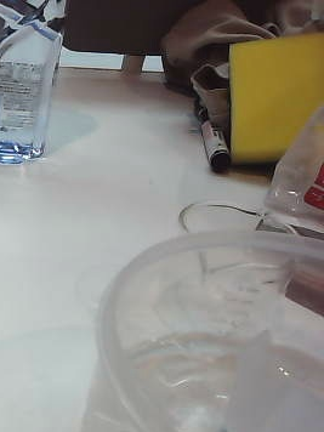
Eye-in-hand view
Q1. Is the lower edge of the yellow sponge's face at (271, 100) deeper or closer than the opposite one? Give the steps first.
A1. Normal (right, down, forward): x=-0.13, y=-0.30, z=-0.95
Result: Closer.

